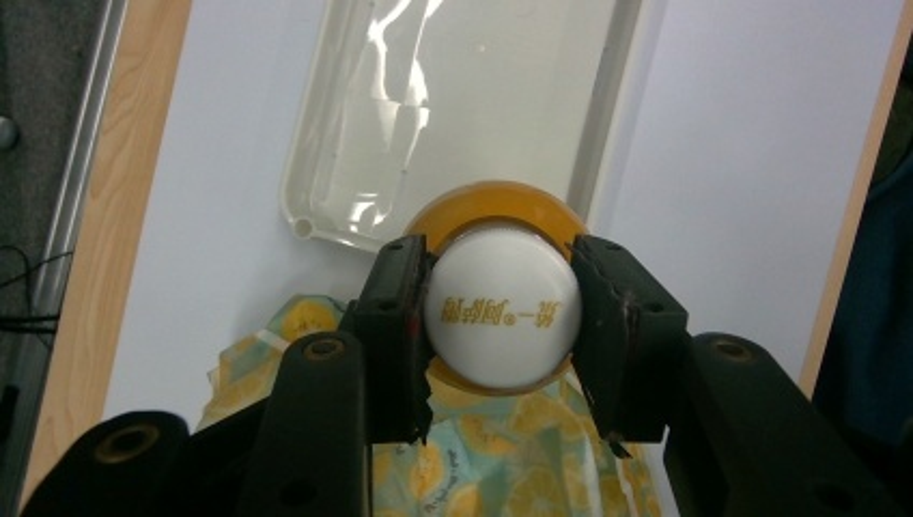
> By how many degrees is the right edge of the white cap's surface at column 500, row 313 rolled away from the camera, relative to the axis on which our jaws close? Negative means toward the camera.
-2
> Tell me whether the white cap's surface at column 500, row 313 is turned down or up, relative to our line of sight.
Down
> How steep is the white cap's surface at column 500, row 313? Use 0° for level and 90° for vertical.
7 degrees
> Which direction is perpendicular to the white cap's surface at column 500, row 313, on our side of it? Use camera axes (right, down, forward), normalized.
(-0.03, 0.09, -1.00)
